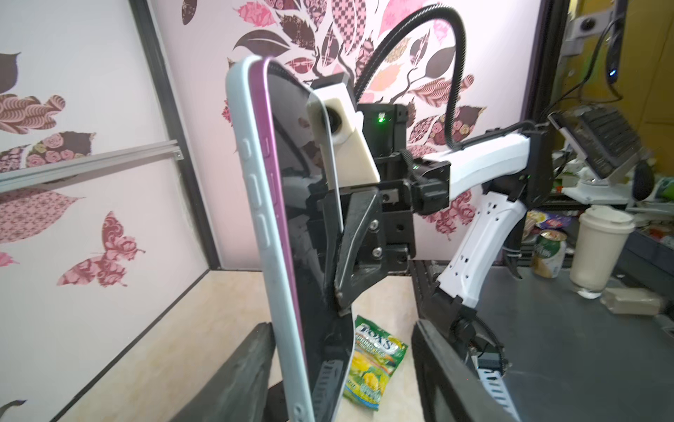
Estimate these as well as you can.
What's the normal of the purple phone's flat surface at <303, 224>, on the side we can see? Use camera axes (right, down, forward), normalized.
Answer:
x=0.97, y=-0.11, z=-0.22
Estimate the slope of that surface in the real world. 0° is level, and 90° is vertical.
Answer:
85 degrees.
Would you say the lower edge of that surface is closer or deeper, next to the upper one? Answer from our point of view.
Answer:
Closer.
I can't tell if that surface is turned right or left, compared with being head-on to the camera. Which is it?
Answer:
Right.
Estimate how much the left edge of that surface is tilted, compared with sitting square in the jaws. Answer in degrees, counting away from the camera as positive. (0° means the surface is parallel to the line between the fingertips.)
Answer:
-76
